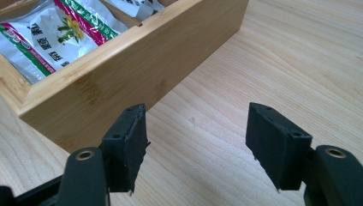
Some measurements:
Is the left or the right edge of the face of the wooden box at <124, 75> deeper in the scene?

Right.

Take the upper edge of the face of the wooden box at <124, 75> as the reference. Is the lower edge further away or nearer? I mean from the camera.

Further away.

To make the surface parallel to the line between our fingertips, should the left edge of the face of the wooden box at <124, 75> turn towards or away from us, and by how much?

Turn it away from us by 50°.

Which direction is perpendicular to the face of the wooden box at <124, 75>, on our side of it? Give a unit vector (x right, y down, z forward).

x=0.76, y=0.55, z=-0.35

